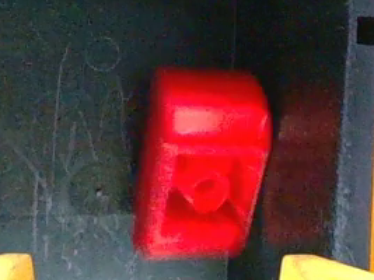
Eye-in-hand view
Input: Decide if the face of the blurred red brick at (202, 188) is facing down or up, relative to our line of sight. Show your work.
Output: Normal (right, down, forward): [0.31, 0.44, -0.84]
Result: Down
